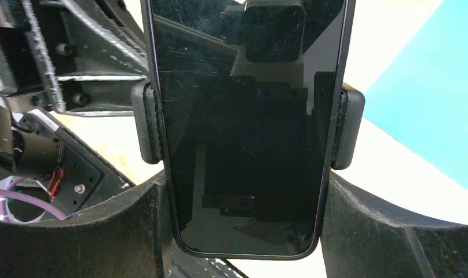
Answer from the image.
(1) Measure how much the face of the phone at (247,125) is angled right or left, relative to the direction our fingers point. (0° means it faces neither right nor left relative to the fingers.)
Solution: left by 3°
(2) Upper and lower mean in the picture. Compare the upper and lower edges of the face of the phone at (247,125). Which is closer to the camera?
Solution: upper
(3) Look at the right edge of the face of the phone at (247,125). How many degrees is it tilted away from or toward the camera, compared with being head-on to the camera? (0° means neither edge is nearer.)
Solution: toward by 3°
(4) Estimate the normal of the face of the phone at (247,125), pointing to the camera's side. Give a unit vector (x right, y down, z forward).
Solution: [-0.10, 0.36, -0.93]
